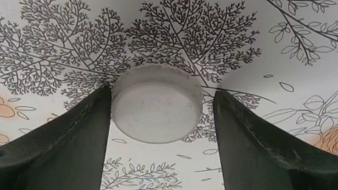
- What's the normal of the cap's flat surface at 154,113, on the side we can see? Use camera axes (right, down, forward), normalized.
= [-0.04, 0.65, -0.76]
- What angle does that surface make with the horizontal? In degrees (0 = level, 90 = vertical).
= 5°
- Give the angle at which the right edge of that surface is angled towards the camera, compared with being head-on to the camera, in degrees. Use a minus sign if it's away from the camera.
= 6
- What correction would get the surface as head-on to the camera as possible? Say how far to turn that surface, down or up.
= turn it up by 44°
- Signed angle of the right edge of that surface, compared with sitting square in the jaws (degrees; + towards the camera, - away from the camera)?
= 3
